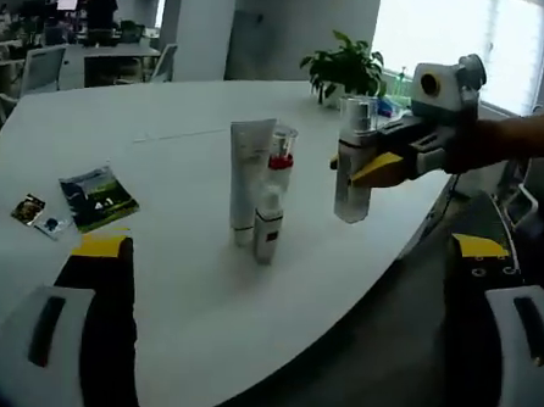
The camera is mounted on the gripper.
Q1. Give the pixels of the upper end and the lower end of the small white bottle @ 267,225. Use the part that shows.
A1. 274,186 and 261,264

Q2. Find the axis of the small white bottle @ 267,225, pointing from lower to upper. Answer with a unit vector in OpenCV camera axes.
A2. x=0.13, y=-0.83, z=-0.54

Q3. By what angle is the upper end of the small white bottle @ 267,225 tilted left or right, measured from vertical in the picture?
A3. right by 9°

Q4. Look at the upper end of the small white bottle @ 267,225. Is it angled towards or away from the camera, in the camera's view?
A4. towards the camera

